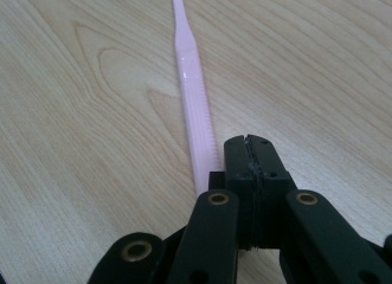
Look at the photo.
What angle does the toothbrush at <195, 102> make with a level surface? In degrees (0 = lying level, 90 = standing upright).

1°

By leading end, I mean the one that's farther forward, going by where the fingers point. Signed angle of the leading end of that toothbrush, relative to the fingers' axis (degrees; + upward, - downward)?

50

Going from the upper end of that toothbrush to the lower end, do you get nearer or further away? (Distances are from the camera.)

nearer

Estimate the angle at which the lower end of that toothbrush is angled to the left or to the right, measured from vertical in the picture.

to the right by 10°

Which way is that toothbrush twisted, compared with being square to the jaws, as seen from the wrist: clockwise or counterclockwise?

counterclockwise

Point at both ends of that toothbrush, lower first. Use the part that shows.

<210, 193> and <177, 0>

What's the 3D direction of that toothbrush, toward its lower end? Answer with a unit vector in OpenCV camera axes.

x=0.15, y=0.91, z=-0.38

